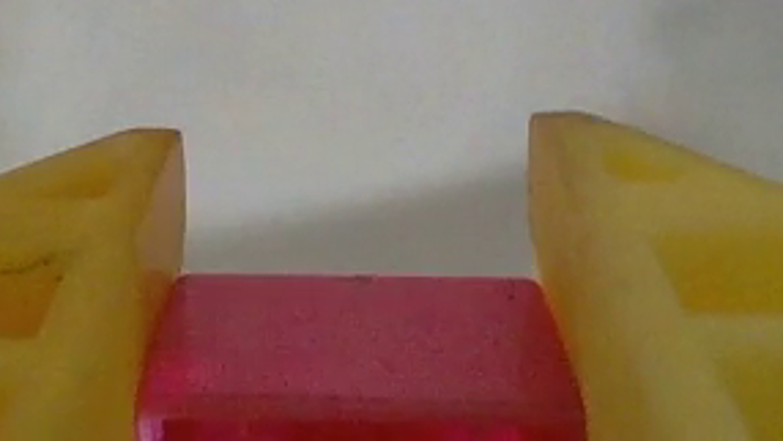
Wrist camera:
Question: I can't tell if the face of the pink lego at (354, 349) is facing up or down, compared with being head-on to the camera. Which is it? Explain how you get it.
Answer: Normal (right, down, forward): (0.04, -0.81, -0.59)
Result: up

